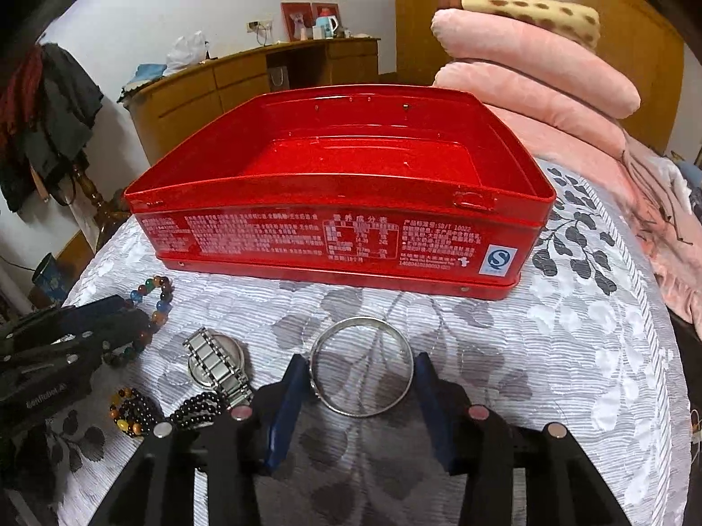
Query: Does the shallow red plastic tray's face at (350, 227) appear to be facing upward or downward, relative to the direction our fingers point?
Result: Down.
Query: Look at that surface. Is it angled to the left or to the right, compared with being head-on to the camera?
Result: Left.
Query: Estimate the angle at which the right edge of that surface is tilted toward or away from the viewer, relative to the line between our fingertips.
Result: 8° toward.
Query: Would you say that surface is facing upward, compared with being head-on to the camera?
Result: Nope.
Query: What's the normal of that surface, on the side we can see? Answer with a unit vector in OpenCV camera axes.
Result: (-0.17, 0.71, -0.68)
